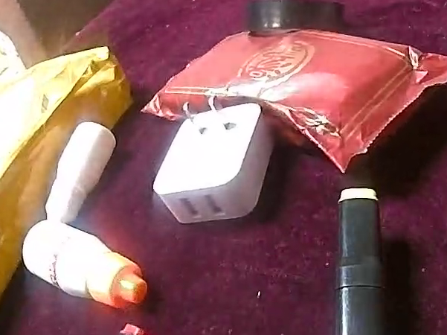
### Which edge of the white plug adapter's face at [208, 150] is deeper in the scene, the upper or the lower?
Upper.

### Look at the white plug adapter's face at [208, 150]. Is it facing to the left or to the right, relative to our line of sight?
Left.

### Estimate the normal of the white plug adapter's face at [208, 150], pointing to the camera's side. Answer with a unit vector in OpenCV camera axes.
(-0.41, -0.67, -0.62)

